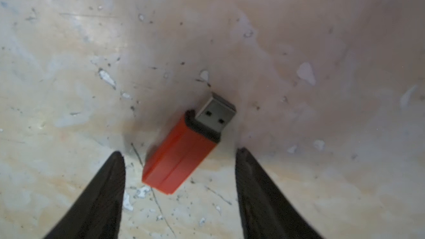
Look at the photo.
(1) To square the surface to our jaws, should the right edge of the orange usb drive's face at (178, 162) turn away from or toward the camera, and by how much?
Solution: Turn it away from the camera by 3 degrees
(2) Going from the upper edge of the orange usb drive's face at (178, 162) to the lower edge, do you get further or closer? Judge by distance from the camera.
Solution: Further
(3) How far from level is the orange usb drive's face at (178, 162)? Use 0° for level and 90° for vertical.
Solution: 1 degree
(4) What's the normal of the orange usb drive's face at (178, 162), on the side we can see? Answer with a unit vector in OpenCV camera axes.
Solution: (0.07, 0.67, -0.74)
